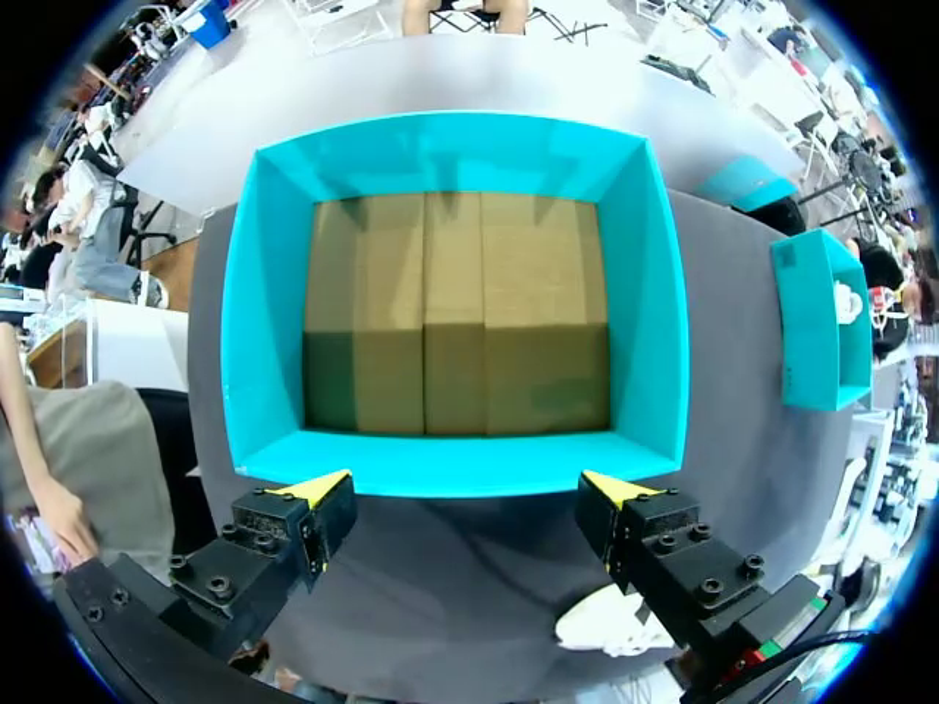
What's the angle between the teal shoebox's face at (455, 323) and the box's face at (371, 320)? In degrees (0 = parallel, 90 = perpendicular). 0°.
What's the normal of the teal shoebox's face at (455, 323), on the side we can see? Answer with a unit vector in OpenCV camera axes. [0.02, -0.02, -1.00]
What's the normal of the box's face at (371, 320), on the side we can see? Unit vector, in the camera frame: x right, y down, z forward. [0.01, -0.02, -1.00]
